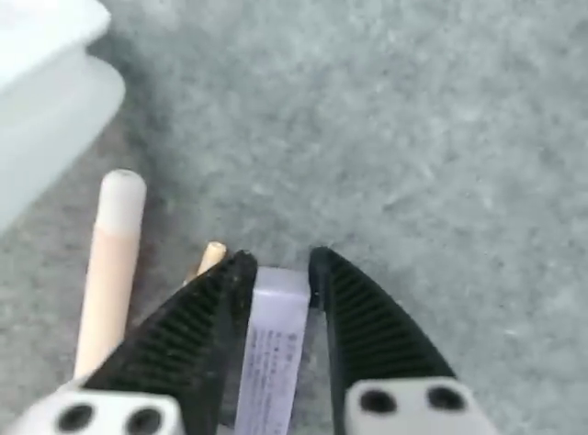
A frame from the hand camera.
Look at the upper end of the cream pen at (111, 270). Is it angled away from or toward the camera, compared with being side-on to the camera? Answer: Toward
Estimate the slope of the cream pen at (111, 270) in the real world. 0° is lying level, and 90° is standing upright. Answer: 0°
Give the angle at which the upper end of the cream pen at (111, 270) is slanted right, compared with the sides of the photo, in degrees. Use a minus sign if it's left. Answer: 10
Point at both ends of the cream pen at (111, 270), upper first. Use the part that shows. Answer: (129, 170) and (92, 379)
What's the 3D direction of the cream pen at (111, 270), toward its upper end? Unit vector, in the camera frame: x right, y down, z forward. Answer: [0.26, -0.93, -0.25]
